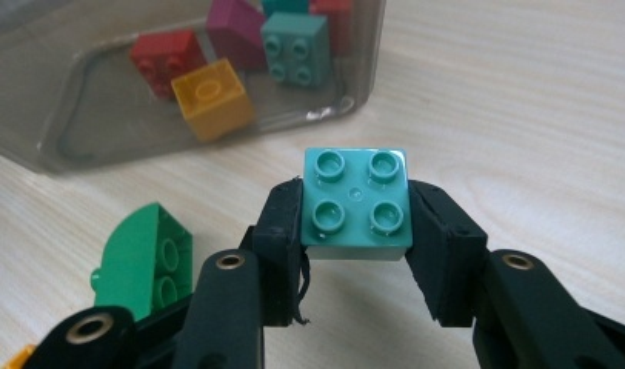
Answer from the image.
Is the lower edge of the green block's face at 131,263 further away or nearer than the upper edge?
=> Nearer.
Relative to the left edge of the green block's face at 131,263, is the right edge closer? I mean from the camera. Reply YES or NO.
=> YES
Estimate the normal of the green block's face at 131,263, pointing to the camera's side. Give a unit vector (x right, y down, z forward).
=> (-0.13, -0.54, -0.83)
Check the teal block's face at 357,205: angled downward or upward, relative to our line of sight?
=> Upward.
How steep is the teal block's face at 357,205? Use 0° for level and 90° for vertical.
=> 5 deg.
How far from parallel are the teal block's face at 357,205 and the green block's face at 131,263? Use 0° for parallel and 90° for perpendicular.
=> 5 deg.
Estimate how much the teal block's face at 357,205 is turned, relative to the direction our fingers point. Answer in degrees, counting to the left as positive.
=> 6
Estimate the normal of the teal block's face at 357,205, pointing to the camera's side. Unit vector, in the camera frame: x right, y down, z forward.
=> (-0.10, -0.47, -0.88)
